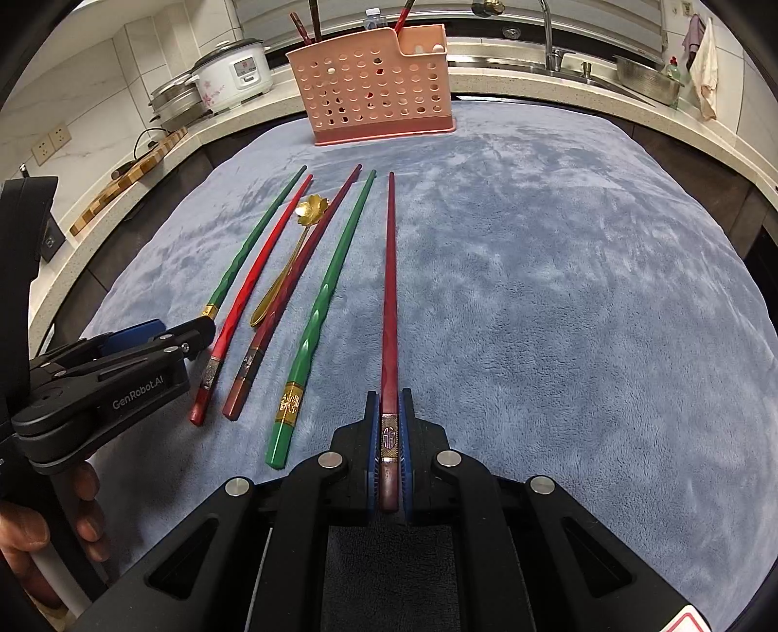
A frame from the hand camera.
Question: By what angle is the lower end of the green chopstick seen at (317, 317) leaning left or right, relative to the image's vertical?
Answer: left by 19°

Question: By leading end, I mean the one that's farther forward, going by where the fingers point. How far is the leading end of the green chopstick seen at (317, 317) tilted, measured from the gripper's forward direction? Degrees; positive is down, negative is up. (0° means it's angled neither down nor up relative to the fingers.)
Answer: -41

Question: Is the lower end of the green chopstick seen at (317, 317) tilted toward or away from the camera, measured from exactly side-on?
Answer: toward

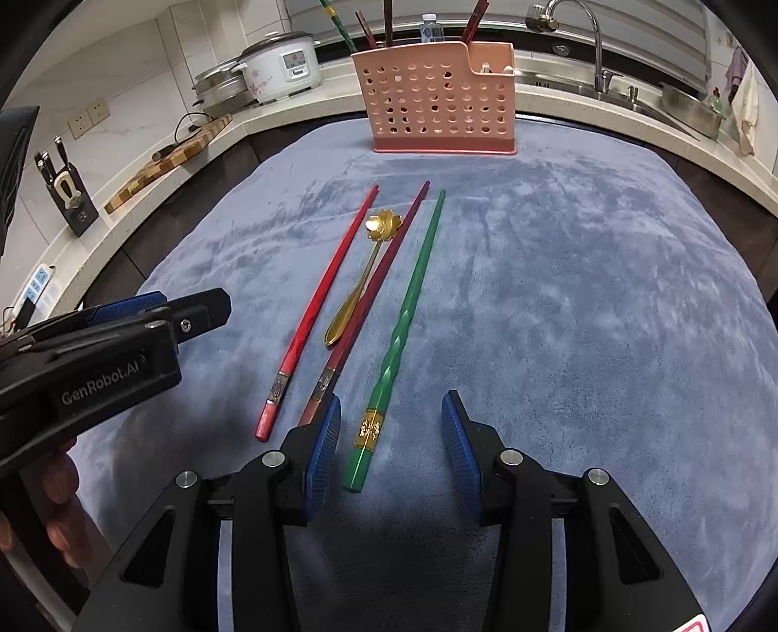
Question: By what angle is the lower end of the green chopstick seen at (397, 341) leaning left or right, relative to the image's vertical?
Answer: left by 17°

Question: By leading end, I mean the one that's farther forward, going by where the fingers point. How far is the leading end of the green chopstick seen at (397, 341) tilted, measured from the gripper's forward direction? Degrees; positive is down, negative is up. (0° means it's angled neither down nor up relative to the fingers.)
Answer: -41

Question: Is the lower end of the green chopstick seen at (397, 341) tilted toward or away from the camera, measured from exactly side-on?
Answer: toward

